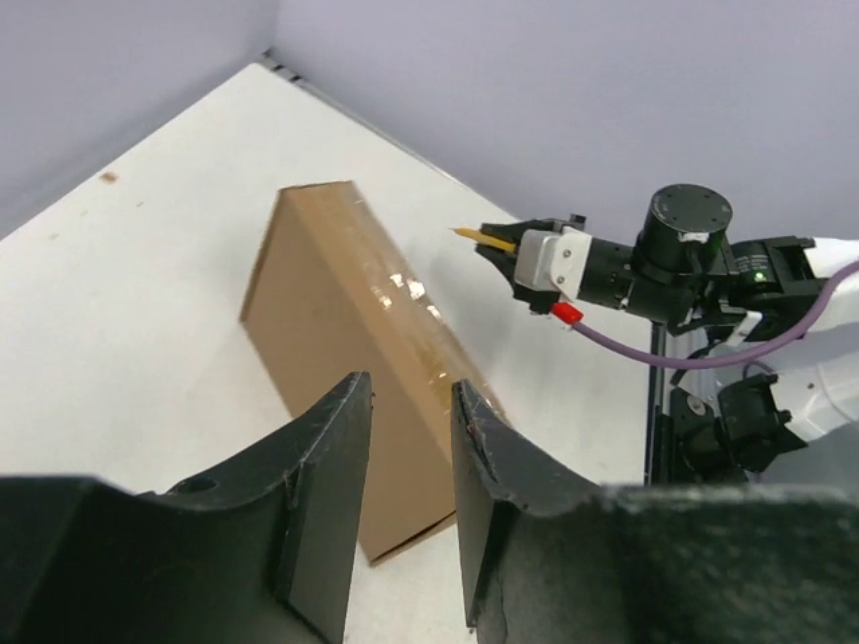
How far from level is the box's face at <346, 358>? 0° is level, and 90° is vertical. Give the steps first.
Normal (right, down, forward): (-0.73, 0.26, -0.64)
Up: (0.39, -0.54, -0.75)
Result: 87 deg.
